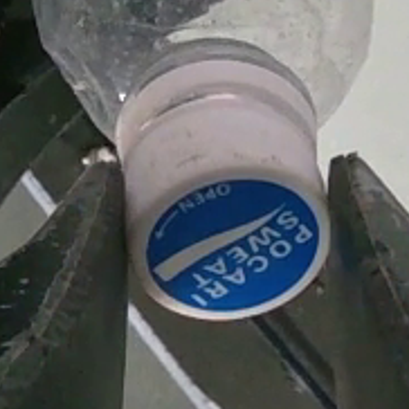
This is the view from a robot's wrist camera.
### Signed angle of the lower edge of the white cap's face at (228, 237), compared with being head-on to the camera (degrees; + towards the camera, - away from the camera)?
-38

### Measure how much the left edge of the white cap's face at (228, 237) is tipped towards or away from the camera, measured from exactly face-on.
towards the camera by 7 deg

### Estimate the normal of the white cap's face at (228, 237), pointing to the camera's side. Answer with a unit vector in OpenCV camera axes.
(0.07, 0.58, -0.81)

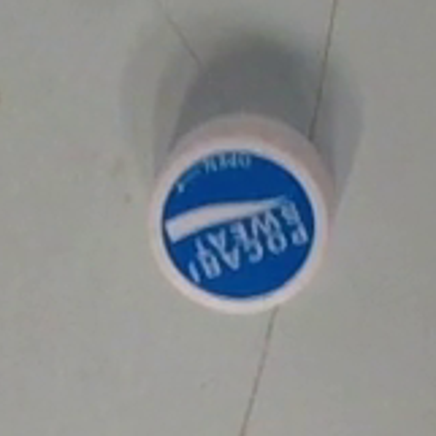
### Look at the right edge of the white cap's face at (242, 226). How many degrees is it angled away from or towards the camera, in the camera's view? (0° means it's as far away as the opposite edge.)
towards the camera by 4 deg

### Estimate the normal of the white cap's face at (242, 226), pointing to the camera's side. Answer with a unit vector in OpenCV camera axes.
(-0.10, 0.23, -0.97)

